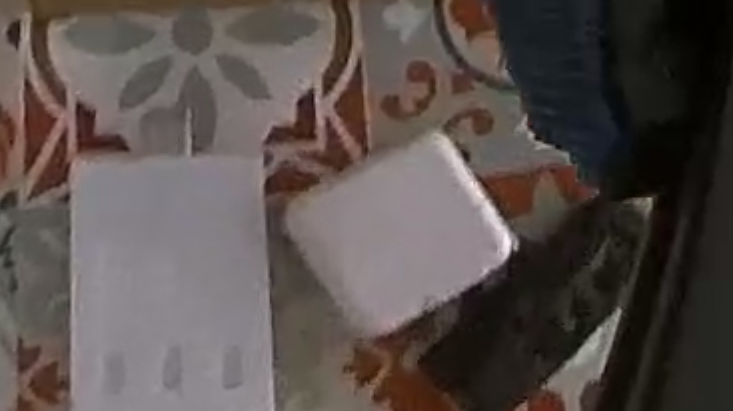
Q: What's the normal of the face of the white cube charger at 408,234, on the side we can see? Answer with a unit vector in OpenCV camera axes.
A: [0.14, -0.10, -0.98]
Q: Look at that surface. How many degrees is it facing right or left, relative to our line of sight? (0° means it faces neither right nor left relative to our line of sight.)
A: Right by 10 degrees.
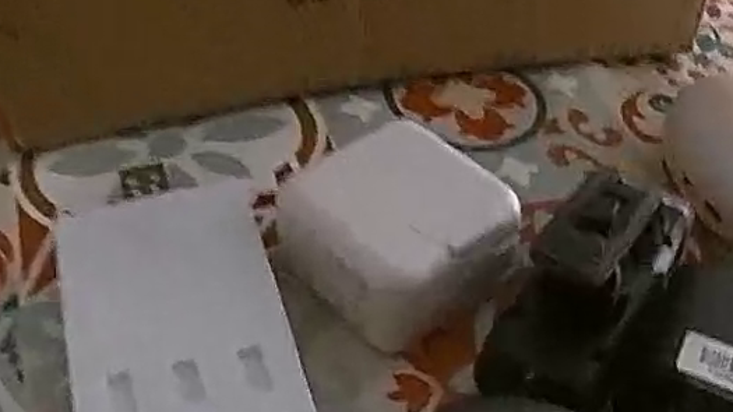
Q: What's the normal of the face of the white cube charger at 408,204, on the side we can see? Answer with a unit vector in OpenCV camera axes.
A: [0.01, -0.70, -0.72]
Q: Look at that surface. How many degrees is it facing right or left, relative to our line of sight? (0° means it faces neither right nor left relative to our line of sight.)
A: Right by 4 degrees.
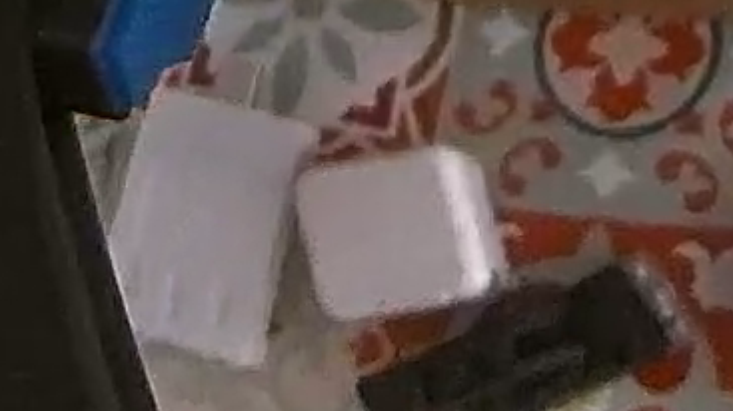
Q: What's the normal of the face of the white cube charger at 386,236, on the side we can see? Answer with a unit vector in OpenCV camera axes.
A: [-0.37, -0.10, -0.92]
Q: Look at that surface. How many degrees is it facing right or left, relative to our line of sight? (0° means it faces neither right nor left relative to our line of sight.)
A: Left by 21 degrees.
